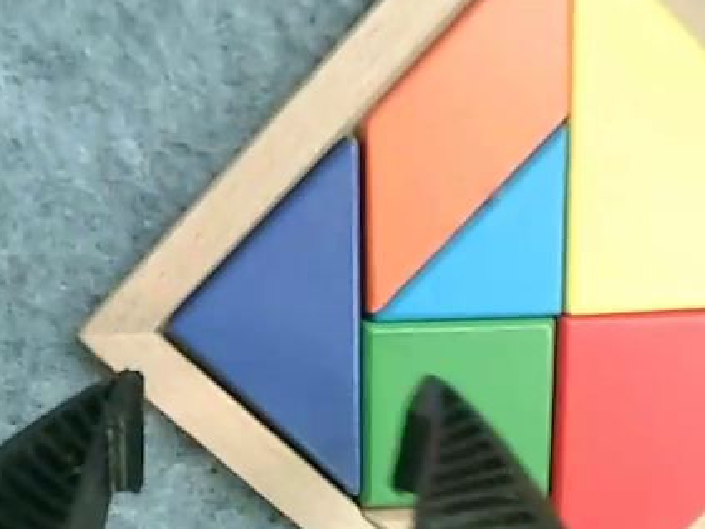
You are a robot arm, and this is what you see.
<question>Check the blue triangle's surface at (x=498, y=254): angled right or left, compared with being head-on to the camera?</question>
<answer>right</answer>
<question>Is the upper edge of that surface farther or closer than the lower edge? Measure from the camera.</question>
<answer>closer</answer>
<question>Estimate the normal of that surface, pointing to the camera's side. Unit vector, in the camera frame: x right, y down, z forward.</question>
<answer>x=0.22, y=0.15, z=-0.96</answer>
